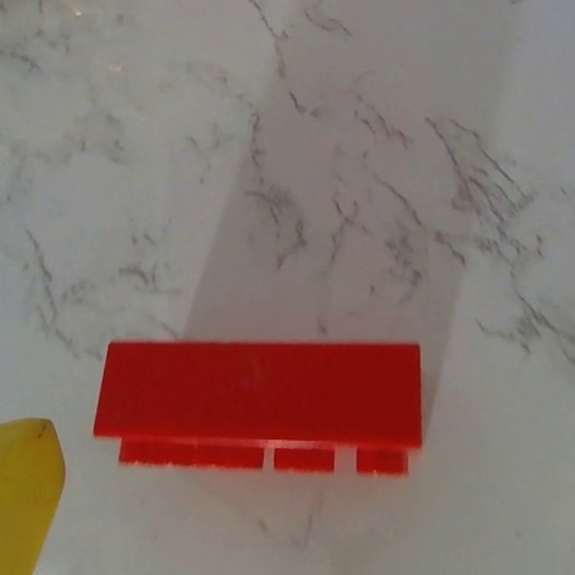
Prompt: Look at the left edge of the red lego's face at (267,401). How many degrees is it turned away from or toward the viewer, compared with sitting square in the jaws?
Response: away by 8 deg

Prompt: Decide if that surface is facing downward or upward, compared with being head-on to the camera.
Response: up

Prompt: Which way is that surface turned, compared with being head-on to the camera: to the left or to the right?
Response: left

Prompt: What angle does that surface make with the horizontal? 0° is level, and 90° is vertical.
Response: 3 deg

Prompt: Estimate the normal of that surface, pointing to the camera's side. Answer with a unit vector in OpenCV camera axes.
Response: x=-0.23, y=-0.35, z=-0.91

